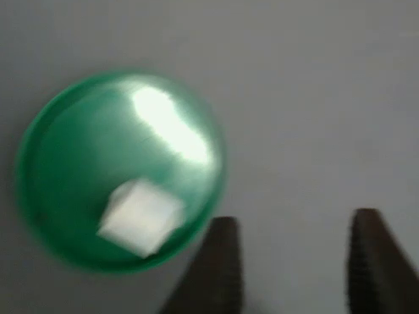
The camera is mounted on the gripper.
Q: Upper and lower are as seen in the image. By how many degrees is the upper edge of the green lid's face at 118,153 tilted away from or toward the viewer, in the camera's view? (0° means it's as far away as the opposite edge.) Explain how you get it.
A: Normal (right, down, forward): x=0.14, y=0.13, z=-0.98
Result: 7 degrees toward
